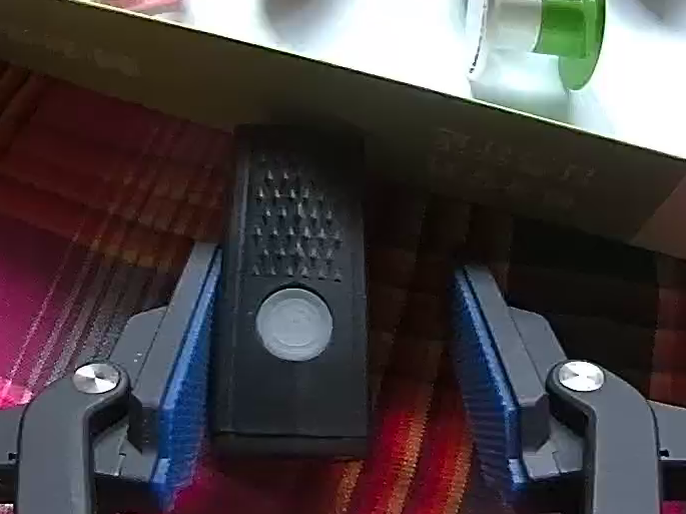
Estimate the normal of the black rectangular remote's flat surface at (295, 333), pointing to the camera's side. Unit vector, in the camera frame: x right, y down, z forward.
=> [0.10, -0.40, -0.91]
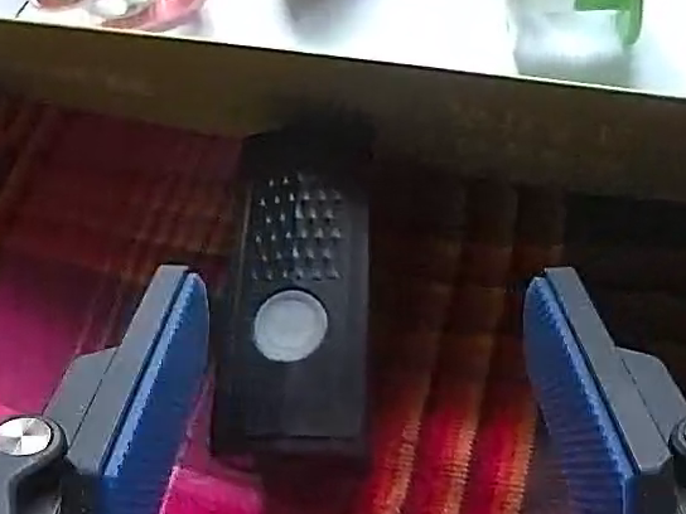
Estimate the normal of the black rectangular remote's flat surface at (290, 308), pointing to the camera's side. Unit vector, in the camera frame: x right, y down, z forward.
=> [-0.22, -0.46, -0.86]
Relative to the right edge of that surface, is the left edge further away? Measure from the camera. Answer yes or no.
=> yes
